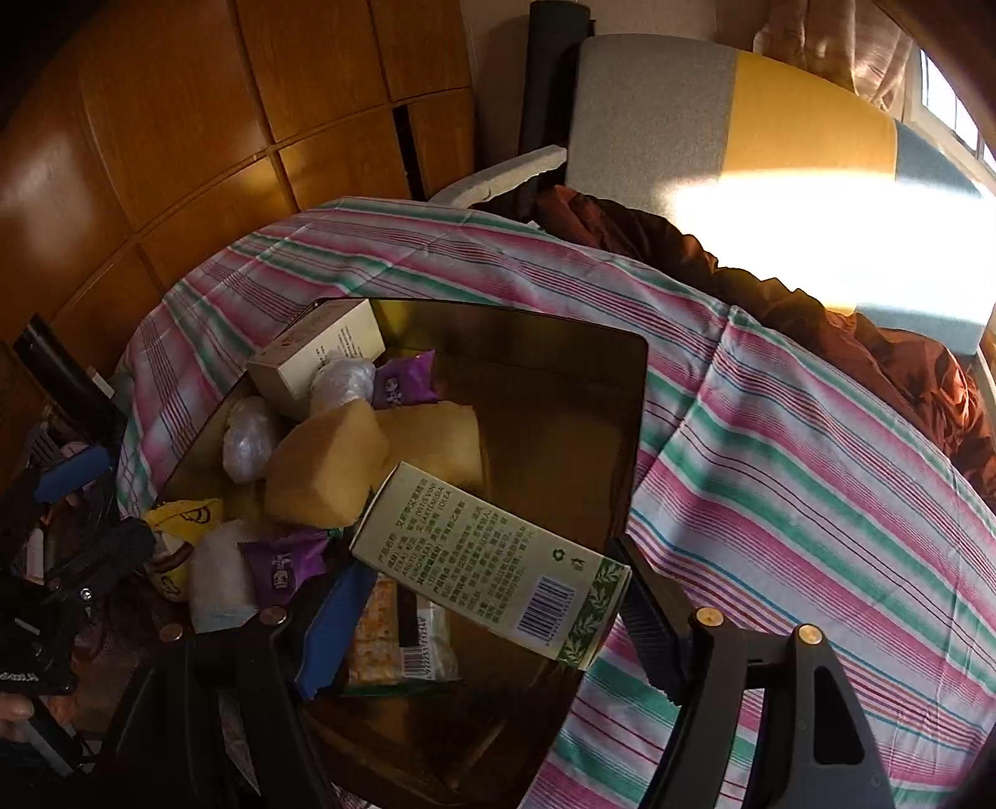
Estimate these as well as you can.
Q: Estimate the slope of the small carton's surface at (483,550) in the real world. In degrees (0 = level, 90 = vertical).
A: 16 degrees
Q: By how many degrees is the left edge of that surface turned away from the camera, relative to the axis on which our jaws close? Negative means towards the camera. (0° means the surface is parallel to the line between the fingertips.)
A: 2
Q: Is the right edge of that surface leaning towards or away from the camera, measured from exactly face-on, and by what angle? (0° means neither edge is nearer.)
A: 3 degrees towards
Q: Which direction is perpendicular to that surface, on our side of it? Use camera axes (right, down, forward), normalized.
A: x=-0.01, y=-0.41, z=-0.91
